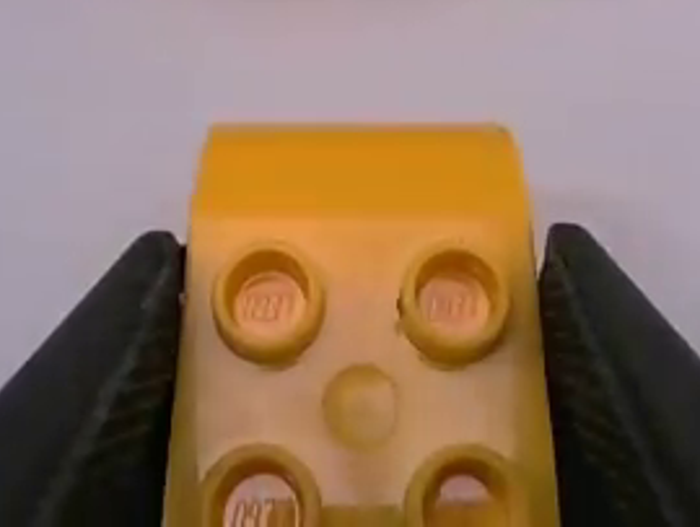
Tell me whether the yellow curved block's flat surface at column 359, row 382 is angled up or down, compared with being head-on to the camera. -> up
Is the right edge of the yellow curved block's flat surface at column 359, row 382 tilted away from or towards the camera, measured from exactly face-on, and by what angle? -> away by 2 degrees
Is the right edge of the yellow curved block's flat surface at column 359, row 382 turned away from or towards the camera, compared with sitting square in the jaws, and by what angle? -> away by 3 degrees
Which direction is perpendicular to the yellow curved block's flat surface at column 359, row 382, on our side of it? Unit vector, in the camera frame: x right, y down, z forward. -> [0.02, -0.25, -0.97]
